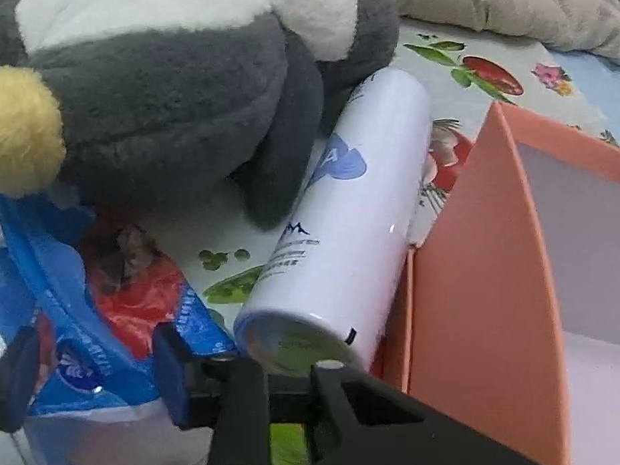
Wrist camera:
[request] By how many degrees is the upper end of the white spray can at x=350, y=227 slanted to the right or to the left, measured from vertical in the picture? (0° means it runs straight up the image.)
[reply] 20° right
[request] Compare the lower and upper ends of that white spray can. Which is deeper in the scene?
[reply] upper
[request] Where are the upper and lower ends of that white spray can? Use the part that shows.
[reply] x=399, y=70 and x=284, y=378
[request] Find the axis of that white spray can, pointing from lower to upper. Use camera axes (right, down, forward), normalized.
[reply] (0.32, -0.69, 0.65)
